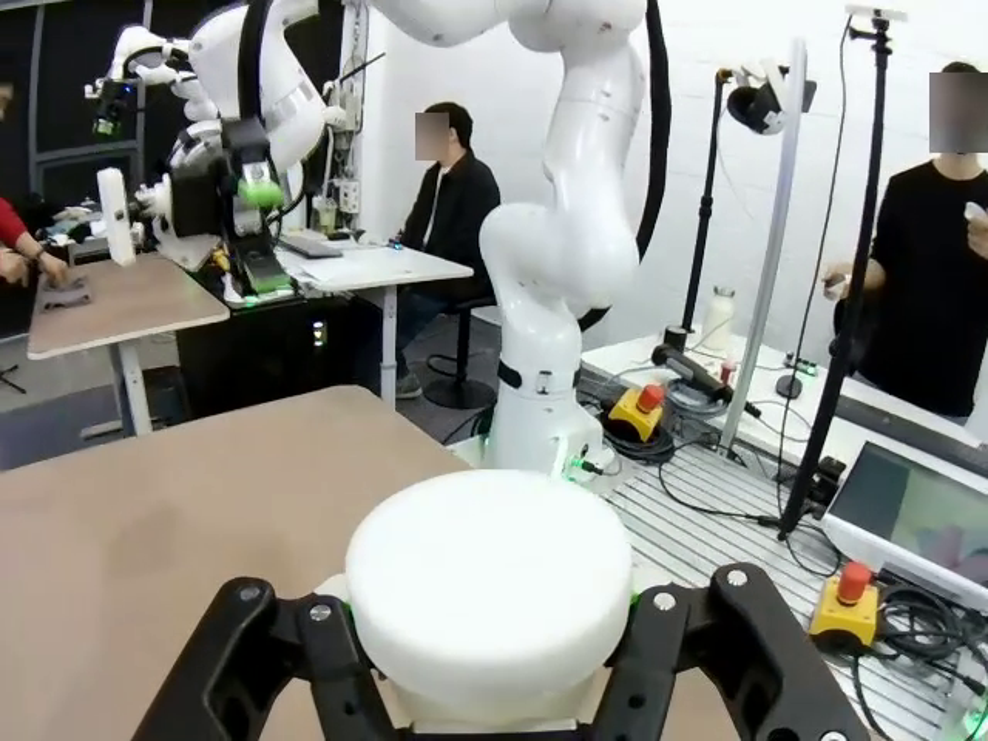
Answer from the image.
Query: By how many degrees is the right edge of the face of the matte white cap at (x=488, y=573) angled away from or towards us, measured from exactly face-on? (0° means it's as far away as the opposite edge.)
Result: towards by 7 deg
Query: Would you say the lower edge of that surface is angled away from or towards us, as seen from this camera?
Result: towards
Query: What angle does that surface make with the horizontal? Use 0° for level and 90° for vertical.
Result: 9 deg
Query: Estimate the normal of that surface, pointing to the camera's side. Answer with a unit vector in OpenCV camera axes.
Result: x=-0.08, y=-0.90, z=-0.43
